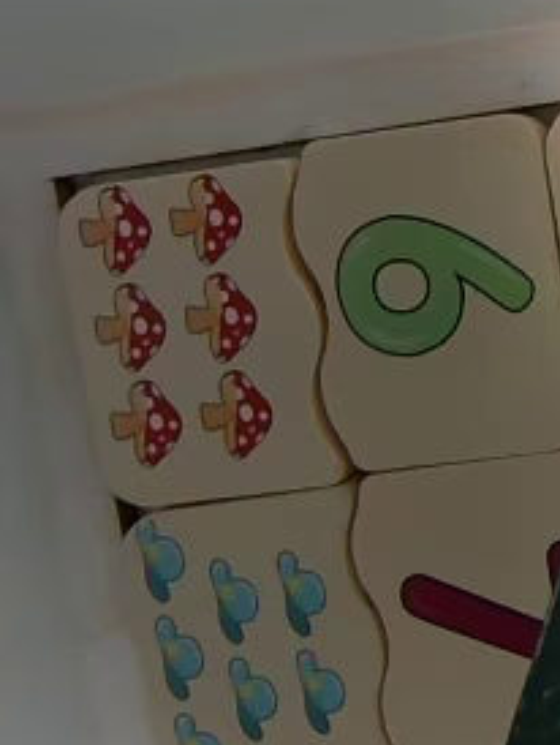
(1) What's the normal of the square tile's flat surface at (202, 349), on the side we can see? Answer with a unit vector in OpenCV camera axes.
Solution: (-0.57, 0.19, -0.80)
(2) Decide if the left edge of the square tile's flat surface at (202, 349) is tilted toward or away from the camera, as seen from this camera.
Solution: Away.
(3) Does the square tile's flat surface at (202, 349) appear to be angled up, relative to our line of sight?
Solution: No.
